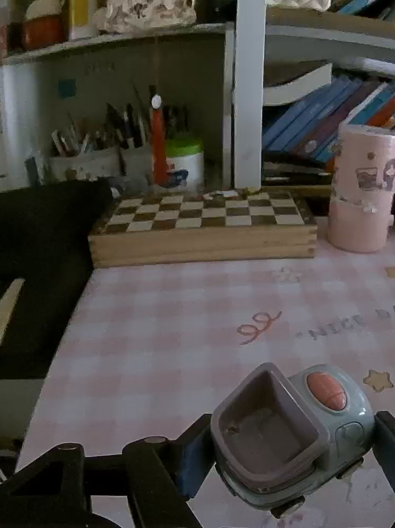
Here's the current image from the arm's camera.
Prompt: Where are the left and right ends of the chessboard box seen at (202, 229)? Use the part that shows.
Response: (88, 240) and (316, 223)

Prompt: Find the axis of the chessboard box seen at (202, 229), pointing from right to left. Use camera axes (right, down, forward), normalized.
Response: x=-1.00, y=0.07, z=0.06

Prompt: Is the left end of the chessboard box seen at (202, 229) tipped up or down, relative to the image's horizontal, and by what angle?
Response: Down by 4 degrees.

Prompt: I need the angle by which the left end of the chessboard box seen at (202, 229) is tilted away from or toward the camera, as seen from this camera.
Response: Away from the camera by 3 degrees.

